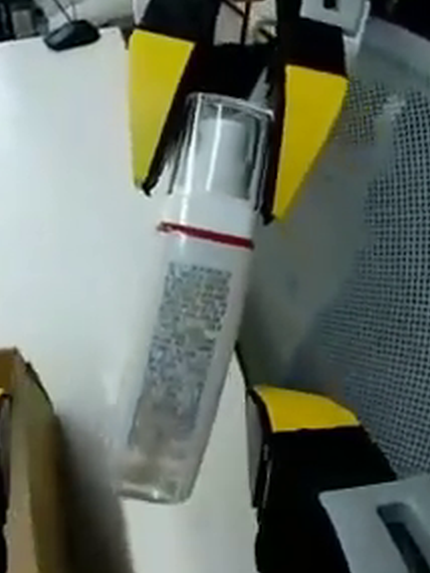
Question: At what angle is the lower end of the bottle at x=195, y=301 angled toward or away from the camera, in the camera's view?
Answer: away from the camera by 4 degrees

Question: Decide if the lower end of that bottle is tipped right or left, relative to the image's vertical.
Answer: left

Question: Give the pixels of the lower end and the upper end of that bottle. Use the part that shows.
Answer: x=149, y=500 and x=228, y=97

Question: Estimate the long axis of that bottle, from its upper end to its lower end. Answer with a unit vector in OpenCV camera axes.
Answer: [-0.18, 0.98, 0.02]

